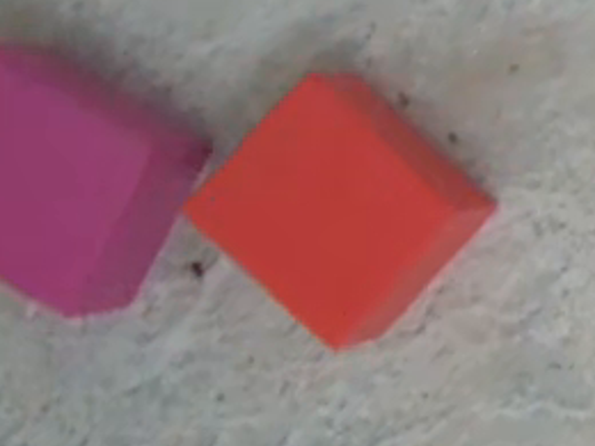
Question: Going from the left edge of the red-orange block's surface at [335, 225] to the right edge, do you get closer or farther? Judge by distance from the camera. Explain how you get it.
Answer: Normal (right, down, forward): x=-0.46, y=0.07, z=-0.88
Result: closer

